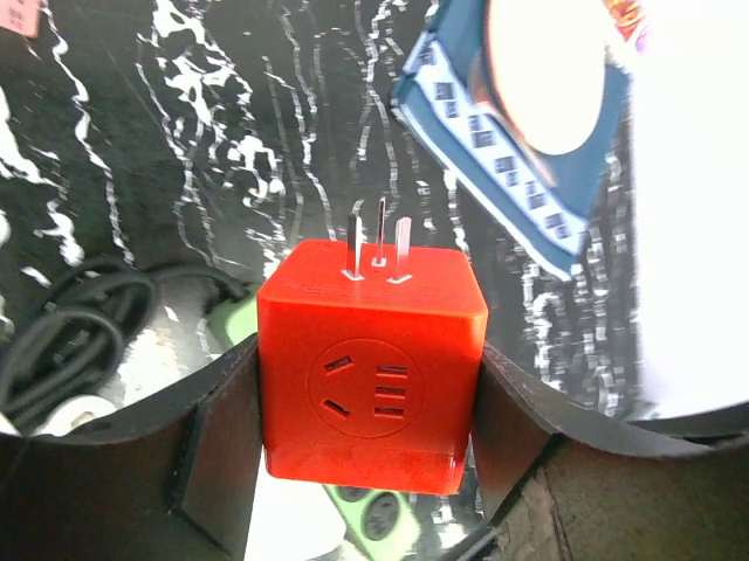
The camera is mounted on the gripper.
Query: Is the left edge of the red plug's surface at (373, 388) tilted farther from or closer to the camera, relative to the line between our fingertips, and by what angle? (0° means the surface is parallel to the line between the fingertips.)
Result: Farther by 3 degrees
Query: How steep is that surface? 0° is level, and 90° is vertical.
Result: 44 degrees
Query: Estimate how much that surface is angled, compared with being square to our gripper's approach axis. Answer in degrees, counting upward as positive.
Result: 27
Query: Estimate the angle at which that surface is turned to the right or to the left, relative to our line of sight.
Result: Left by 4 degrees
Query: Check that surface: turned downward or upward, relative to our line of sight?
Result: Down
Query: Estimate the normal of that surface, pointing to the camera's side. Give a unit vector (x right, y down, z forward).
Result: (-0.06, 0.37, -0.93)
